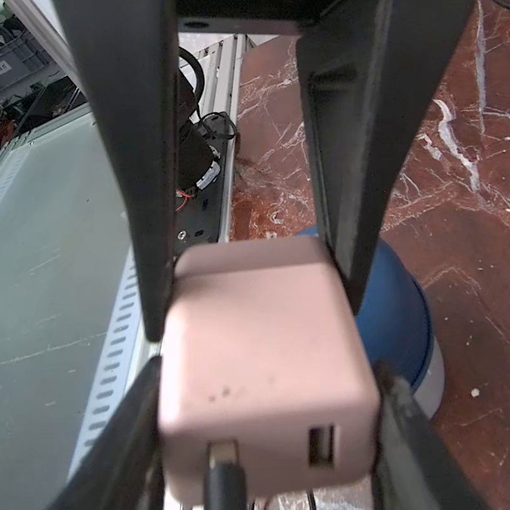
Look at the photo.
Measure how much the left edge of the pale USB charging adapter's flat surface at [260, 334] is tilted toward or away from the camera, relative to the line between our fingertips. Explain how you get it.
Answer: Normal (right, down, forward): x=-0.02, y=-0.76, z=-0.64
Line between the fingertips: x=1.00, y=0.01, z=-0.03
Result: away by 1°
